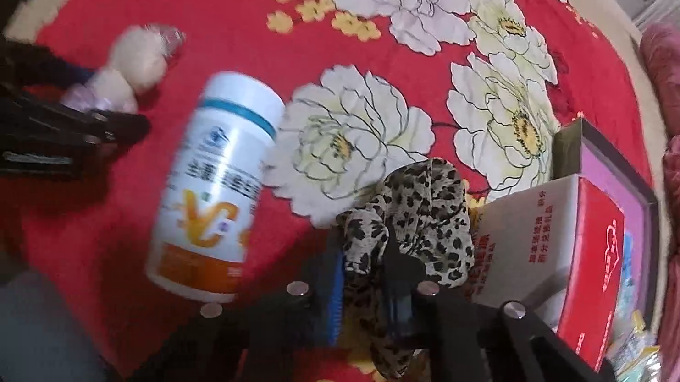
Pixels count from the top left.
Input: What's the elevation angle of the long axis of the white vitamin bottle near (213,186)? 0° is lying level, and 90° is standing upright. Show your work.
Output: Ends: lower (190,299); upper (253,77)
Axis, upper to lower (right, down, forward): [-0.19, 0.95, -0.23]
Up: [0.17, -0.25, -0.95]
Result: 3°.
